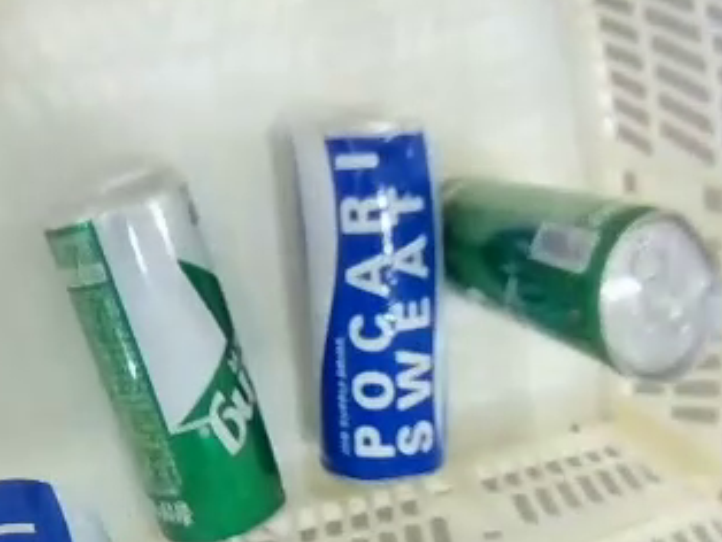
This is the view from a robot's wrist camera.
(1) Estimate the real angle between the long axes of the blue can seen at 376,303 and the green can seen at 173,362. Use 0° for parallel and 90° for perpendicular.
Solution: 10°.
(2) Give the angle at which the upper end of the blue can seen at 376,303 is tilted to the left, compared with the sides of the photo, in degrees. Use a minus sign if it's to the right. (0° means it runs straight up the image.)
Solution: 4
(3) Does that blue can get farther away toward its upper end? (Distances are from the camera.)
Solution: No.
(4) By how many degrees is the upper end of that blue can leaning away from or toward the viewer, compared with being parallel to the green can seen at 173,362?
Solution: Away by 4°.
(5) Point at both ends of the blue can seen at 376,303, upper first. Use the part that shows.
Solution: 359,125 and 384,481
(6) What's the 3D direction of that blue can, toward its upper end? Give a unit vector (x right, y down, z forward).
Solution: x=-0.06, y=-0.98, z=-0.19
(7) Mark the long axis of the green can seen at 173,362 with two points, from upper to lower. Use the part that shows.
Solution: 111,186 and 231,539
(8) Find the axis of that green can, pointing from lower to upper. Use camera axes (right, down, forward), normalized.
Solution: x=-0.23, y=-0.94, z=-0.26
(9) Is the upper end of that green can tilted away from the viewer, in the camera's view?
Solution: No.
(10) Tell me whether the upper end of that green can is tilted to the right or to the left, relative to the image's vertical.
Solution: Left.
